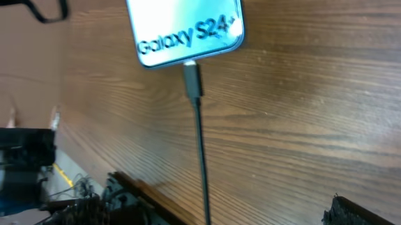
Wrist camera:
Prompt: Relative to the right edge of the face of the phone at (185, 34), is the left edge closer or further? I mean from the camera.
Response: Further

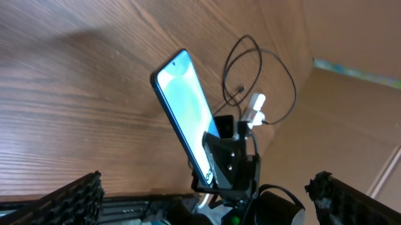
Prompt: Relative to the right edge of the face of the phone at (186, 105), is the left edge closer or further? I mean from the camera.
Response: Closer

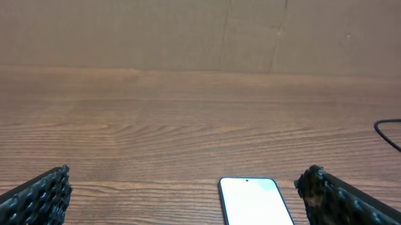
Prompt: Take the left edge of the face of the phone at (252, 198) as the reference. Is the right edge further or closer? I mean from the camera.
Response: Further

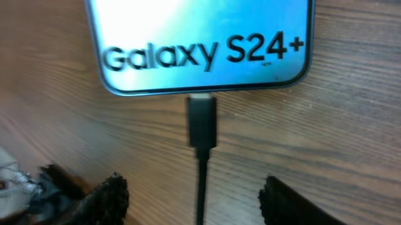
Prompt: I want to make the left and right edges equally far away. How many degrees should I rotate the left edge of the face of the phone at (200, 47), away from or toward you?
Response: Turn it 7° toward me

